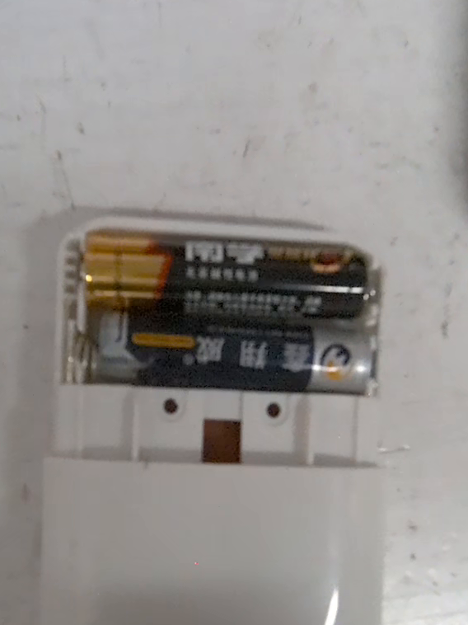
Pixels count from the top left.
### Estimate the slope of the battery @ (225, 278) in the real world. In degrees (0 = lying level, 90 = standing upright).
1°

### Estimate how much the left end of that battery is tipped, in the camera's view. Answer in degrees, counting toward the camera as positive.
7

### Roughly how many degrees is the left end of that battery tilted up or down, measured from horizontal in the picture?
up by 4°

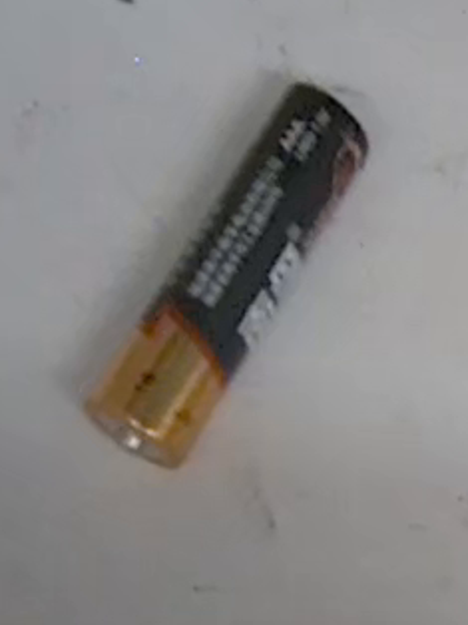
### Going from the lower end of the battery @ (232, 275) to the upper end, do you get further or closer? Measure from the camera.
further

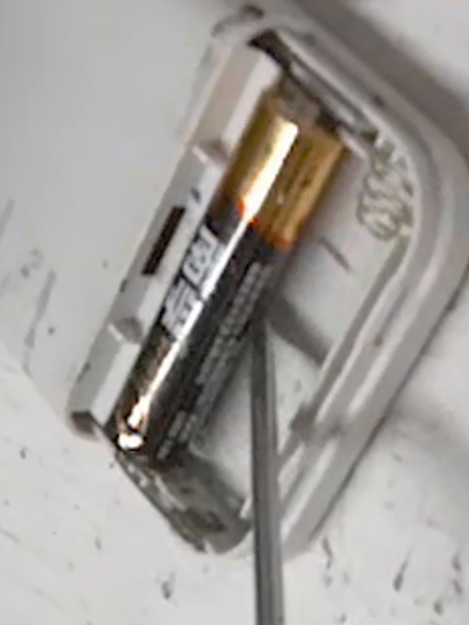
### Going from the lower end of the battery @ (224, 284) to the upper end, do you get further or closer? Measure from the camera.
closer

